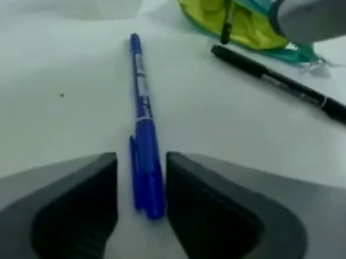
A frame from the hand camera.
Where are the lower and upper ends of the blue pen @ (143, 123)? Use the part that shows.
(151, 220) and (136, 33)

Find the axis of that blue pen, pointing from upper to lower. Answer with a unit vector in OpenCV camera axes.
x=0.15, y=0.83, z=-0.54

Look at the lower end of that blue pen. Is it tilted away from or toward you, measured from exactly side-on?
Toward me.

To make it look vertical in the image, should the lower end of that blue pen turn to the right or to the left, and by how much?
Turn it to the left by 5 degrees.

